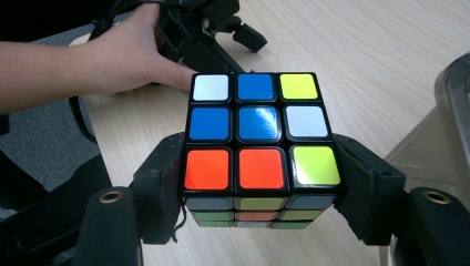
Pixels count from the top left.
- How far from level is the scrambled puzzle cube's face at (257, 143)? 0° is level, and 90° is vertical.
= 4°
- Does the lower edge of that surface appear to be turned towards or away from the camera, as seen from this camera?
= towards
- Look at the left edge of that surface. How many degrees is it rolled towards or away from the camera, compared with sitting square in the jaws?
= 0°
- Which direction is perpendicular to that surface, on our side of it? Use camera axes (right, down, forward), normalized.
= x=0.01, y=-0.51, z=-0.86
